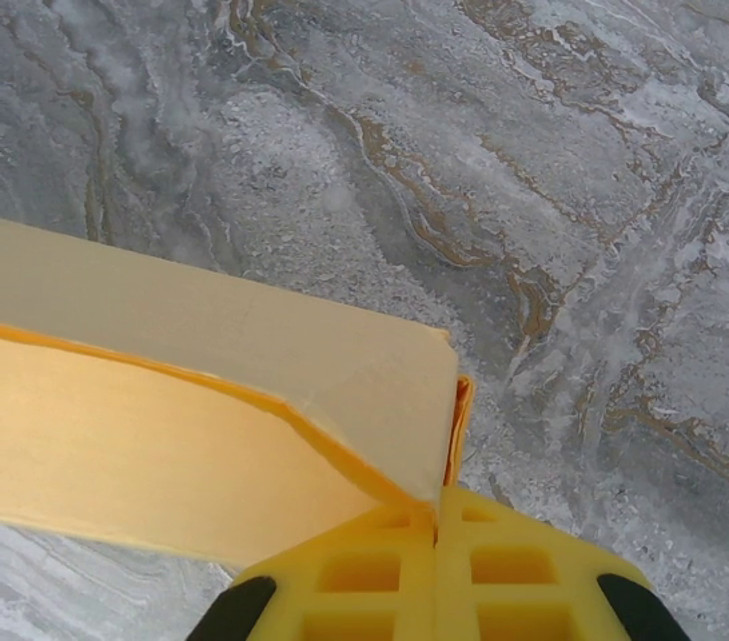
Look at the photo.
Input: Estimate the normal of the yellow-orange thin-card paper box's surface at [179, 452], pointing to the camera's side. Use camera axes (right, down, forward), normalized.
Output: x=-0.09, y=0.07, z=-0.99
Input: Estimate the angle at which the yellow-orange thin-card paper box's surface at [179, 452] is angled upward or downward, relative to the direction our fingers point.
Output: 21 degrees up.
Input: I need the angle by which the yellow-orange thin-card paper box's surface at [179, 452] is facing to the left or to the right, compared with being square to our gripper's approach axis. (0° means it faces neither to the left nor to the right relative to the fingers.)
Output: 2 degrees right.
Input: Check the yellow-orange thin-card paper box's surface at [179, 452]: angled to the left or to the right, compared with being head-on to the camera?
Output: Left.
